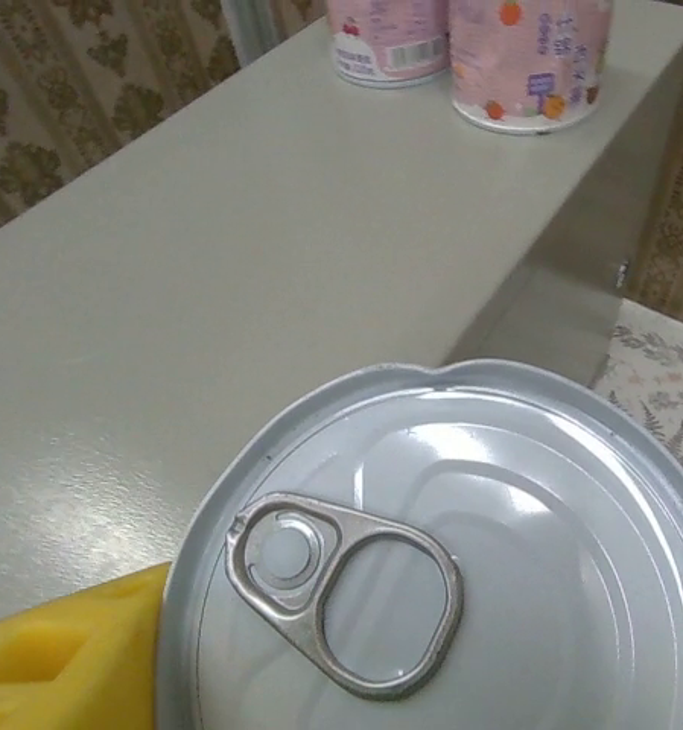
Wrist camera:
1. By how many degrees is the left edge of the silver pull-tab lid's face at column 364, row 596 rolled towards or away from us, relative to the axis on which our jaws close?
3 deg away
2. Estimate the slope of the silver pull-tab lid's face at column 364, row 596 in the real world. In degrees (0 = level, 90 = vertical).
17 deg
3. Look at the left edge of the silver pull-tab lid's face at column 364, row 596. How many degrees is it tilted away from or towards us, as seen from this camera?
10 deg away
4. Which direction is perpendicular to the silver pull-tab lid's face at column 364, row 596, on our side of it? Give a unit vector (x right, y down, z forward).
(-0.21, -0.35, -0.91)
